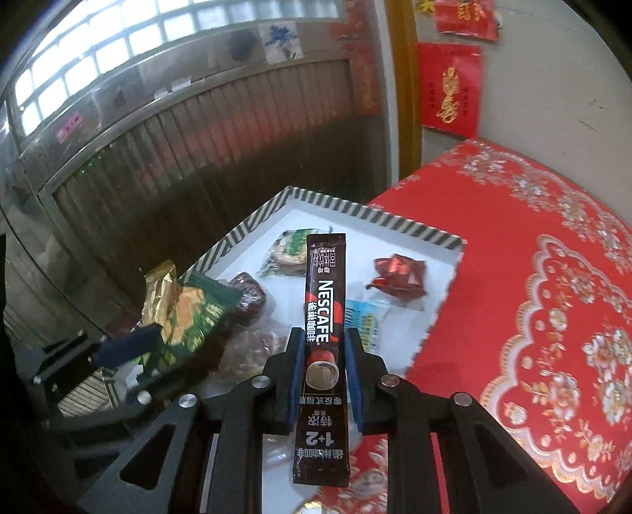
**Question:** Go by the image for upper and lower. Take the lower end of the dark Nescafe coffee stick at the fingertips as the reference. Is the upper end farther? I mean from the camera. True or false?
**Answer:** true

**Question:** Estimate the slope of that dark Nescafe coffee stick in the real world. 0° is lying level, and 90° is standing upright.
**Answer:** 0 deg

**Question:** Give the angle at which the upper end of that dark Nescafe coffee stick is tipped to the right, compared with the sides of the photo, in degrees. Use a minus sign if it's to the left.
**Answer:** 1

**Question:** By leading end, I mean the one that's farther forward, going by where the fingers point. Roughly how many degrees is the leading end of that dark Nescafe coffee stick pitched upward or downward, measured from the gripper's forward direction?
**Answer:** 36 deg up

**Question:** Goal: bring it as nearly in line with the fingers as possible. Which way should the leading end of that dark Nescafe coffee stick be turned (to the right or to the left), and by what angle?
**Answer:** turn it 2 deg left

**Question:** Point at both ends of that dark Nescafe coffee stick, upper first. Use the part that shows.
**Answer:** (326, 233) and (321, 487)

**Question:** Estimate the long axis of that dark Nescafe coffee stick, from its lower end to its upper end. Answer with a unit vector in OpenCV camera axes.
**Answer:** x=0.04, y=-0.73, z=0.68

